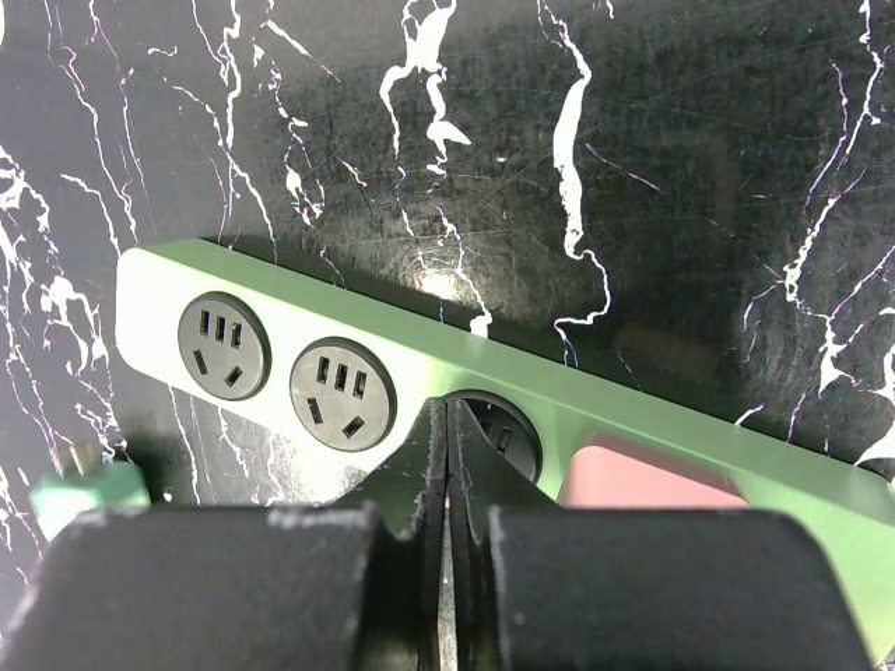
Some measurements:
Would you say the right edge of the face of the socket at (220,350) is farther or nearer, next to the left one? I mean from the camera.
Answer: Nearer.
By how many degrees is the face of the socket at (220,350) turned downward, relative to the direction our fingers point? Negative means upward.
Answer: -35
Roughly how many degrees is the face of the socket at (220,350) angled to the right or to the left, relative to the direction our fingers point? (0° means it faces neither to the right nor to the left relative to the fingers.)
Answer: 24 deg to the left.
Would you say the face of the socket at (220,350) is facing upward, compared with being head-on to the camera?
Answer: No.
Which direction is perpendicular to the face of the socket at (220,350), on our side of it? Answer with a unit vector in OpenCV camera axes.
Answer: x=-0.35, y=0.24, z=-0.90
